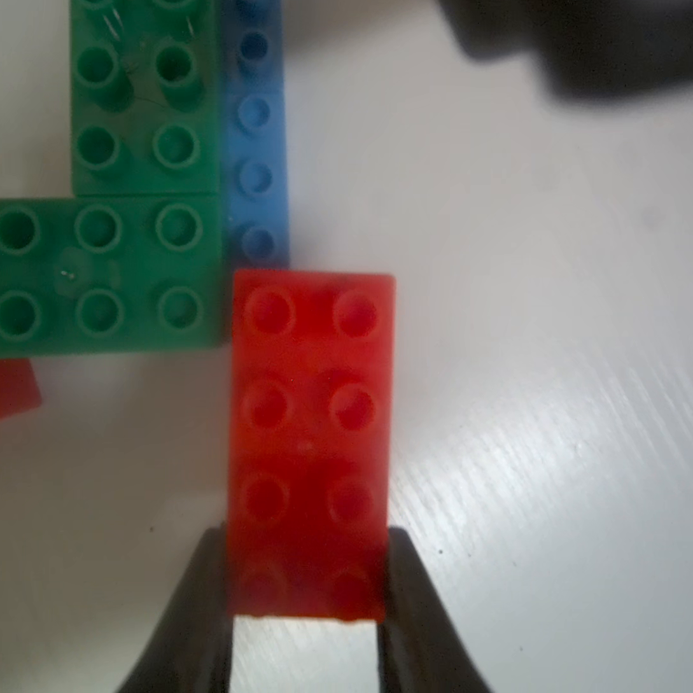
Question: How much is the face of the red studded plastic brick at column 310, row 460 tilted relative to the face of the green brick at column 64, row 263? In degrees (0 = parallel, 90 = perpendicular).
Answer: 4 degrees

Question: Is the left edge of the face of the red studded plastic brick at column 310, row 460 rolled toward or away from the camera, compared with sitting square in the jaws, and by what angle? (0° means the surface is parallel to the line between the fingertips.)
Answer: Toward the camera by 2 degrees

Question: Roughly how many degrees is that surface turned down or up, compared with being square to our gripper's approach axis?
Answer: Up by 30 degrees

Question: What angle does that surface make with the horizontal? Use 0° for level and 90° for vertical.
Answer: 2 degrees

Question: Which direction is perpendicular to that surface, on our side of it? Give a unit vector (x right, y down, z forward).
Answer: (0.14, 0.02, -0.99)

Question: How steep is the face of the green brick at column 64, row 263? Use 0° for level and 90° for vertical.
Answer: 2 degrees

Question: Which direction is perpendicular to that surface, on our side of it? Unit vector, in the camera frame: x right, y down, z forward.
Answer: (0.17, 0.07, -0.98)

